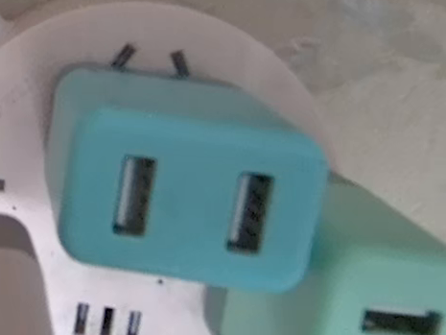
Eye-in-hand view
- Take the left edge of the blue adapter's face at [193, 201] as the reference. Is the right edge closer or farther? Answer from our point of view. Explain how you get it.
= Normal (right, down, forward): [0.28, 0.28, -0.92]
Result: Farther.
